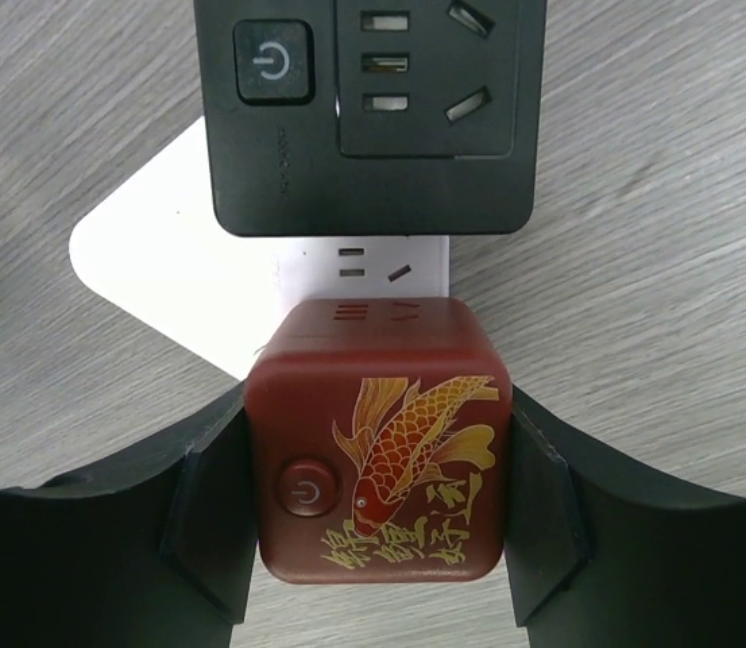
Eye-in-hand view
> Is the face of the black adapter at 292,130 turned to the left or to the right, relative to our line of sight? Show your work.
Normal (right, down, forward): x=-0.20, y=0.43, z=-0.88
Result: Left
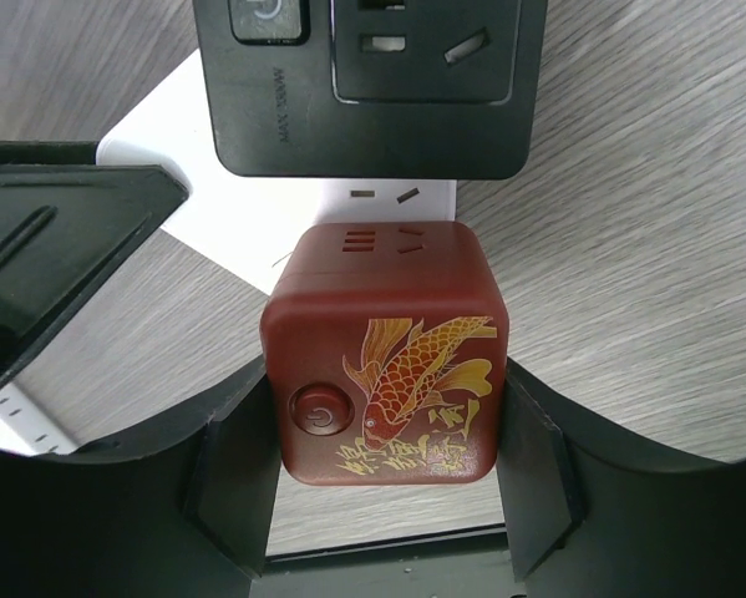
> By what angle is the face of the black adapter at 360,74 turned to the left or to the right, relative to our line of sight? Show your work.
Normal (right, down, forward): x=-0.10, y=0.52, z=-0.85
Result: Left by 7°
